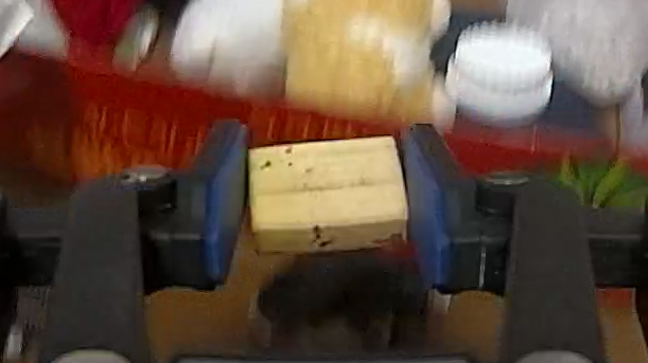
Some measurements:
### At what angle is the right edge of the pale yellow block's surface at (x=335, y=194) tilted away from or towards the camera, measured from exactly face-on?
Towards by 3 degrees.

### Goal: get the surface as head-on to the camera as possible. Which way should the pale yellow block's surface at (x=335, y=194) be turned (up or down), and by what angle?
Turn it down by 35 degrees.

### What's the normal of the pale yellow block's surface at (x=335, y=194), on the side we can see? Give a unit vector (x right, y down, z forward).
x=-0.06, y=-0.59, z=-0.81

